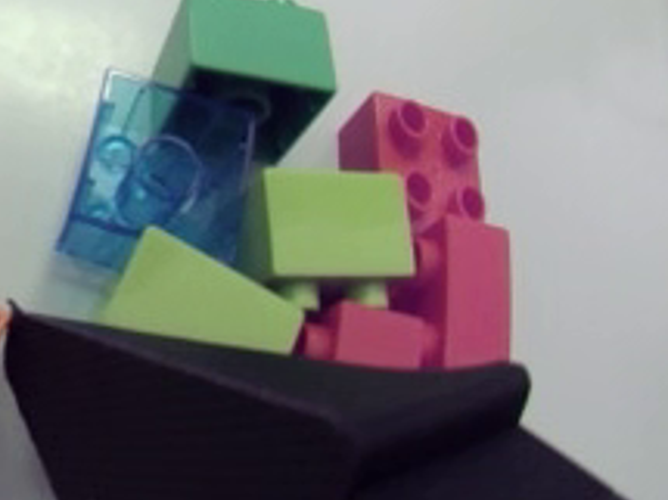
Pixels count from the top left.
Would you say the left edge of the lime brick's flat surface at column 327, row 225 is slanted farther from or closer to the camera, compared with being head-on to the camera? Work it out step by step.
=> Normal (right, down, forward): x=0.50, y=-0.32, z=-0.81
Result: closer to the camera
